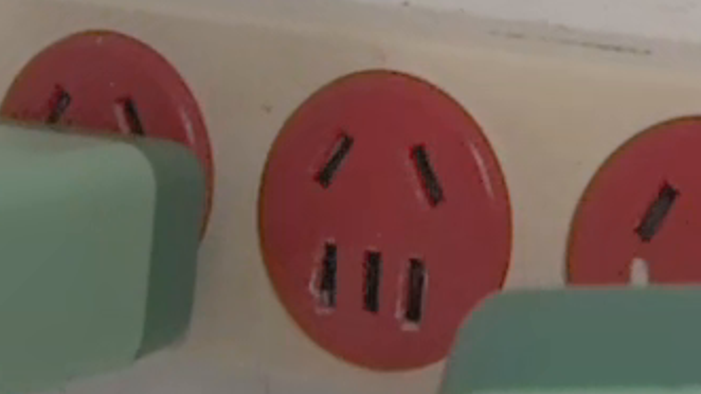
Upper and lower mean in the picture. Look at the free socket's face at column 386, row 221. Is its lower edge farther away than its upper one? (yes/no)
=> yes
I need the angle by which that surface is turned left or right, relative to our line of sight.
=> 26 degrees left
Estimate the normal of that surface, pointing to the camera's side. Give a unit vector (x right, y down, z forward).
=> (-0.46, 0.14, -0.88)
